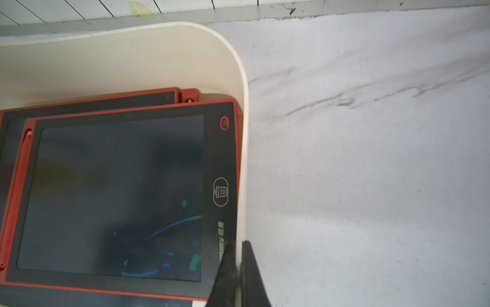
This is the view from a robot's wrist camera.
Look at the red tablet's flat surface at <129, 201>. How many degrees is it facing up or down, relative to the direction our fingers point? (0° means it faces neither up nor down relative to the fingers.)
Up by 34 degrees.
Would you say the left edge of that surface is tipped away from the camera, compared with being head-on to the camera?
Yes.
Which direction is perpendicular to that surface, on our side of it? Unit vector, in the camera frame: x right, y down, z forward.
(-0.10, -0.13, -0.99)
